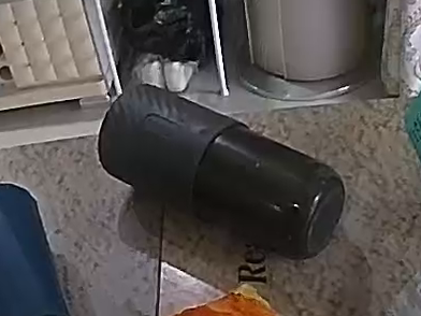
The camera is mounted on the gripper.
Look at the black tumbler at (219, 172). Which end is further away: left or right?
the left end
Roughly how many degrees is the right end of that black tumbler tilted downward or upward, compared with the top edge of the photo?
downward by 26°
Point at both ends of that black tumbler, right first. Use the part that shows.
(334, 229) and (105, 115)
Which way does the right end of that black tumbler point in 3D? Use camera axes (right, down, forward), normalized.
[0.80, 0.39, -0.45]
